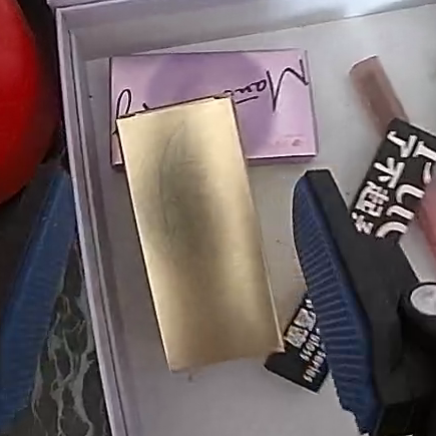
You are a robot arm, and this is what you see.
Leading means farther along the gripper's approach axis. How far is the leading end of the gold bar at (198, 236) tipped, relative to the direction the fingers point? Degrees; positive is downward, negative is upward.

-62

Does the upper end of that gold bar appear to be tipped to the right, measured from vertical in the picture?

no

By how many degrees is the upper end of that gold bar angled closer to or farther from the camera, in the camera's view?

closer to the camera by 8°

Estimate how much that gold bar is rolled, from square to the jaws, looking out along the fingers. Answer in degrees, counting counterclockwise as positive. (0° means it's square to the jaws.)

12

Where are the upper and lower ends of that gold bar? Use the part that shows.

(173, 104) and (224, 366)

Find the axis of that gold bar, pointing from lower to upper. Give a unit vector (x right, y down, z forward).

[-0.19, -0.98, -0.11]

